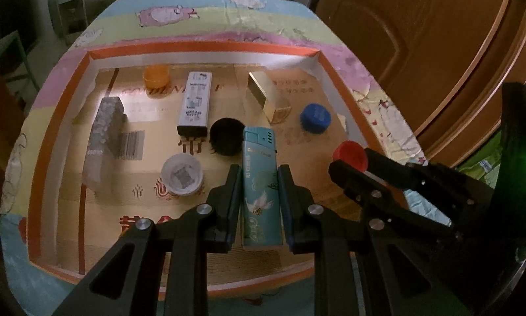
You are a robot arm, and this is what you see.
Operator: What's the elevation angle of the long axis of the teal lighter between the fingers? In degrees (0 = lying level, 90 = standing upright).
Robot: 1 deg
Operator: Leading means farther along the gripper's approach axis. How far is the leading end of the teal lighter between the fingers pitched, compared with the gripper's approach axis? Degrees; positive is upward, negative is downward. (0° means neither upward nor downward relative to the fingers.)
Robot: 36
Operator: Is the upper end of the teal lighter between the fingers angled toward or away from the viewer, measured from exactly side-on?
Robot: away
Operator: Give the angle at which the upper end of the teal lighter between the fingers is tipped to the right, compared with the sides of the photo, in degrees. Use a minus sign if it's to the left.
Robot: -3
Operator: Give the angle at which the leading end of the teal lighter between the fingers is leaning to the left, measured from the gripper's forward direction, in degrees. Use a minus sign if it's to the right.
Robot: 3
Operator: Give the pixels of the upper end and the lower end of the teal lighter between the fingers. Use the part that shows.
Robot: (257, 126) and (263, 246)
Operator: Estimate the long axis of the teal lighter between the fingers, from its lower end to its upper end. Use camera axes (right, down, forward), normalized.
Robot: [-0.06, -0.88, 0.46]
